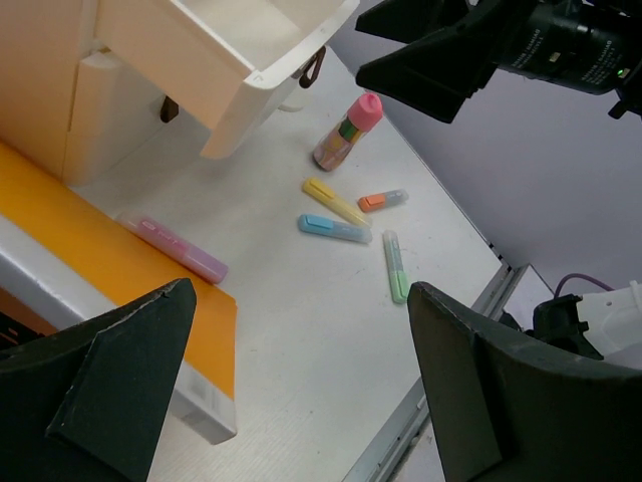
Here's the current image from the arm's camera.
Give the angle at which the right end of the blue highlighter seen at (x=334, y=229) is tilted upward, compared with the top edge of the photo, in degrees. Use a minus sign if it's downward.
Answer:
-13
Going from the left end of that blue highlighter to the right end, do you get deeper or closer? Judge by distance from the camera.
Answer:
deeper
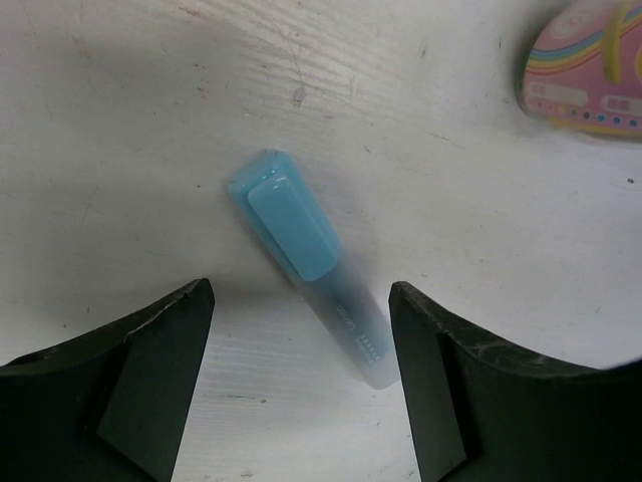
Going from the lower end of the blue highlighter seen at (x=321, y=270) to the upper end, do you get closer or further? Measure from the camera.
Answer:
closer
